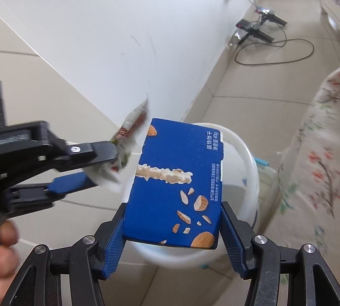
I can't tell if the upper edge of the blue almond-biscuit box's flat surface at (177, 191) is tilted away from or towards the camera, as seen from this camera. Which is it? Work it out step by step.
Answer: Normal (right, down, forward): (0.04, -0.49, -0.87)
Result: away
